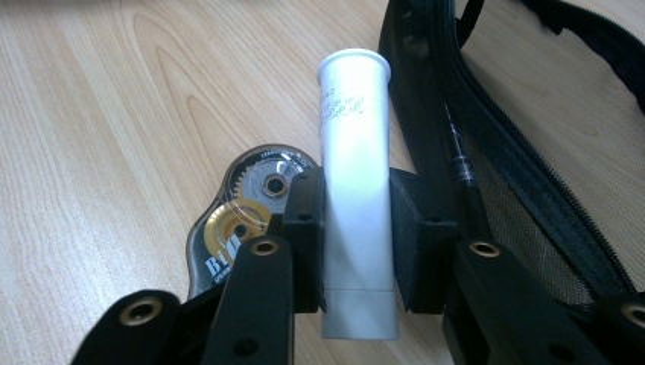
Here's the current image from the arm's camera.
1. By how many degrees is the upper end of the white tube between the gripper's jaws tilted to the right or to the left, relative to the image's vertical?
3 degrees to the left
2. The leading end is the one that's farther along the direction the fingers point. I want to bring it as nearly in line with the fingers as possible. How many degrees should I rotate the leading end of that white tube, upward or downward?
turn it 55 degrees downward
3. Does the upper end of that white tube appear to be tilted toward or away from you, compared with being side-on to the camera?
away from me
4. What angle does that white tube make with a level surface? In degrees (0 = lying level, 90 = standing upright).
13 degrees
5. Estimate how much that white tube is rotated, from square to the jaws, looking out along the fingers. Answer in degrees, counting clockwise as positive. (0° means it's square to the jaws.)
-1
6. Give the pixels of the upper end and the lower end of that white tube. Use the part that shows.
[348, 49] and [363, 338]
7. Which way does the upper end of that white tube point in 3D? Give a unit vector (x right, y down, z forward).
(-0.02, -0.95, 0.30)
